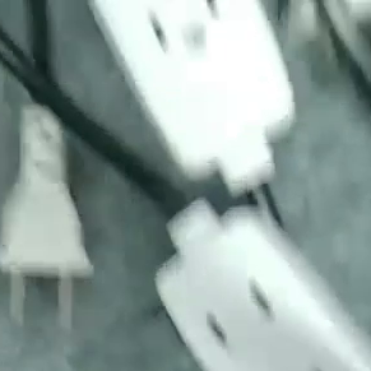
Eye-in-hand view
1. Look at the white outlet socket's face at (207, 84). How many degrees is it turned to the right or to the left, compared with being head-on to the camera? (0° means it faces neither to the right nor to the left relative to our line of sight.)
8° to the right
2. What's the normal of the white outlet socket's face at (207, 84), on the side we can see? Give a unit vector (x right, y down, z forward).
[0.11, 0.08, -0.99]
